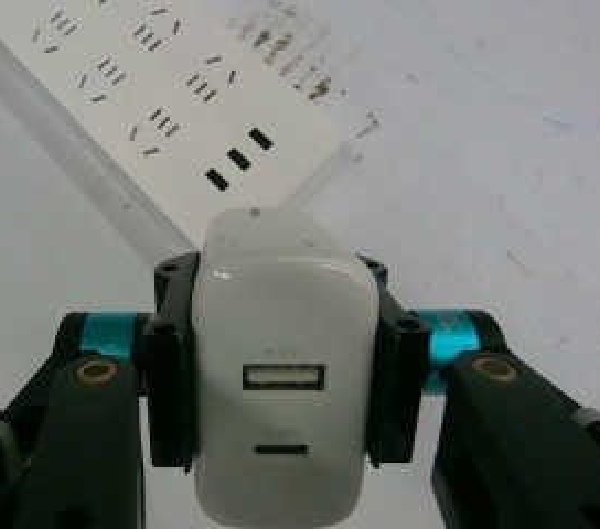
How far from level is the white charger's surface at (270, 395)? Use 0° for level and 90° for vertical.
26°
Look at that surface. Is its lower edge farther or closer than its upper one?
farther
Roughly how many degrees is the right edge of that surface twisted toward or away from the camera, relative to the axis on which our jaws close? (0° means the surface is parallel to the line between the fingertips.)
toward the camera by 2°
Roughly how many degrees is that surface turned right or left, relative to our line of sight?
right by 5°
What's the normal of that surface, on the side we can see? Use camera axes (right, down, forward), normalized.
x=0.14, y=0.24, z=-0.96
